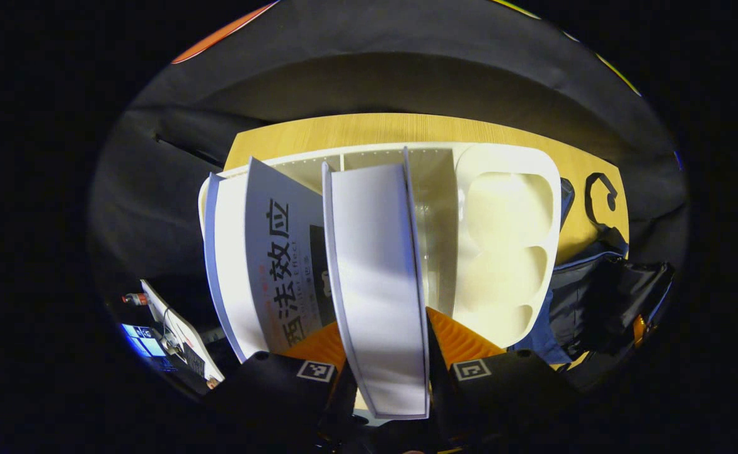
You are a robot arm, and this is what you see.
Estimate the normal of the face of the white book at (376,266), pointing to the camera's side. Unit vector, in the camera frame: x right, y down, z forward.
(-0.16, -0.11, -0.98)

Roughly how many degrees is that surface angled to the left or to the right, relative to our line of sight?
Left by 7 deg

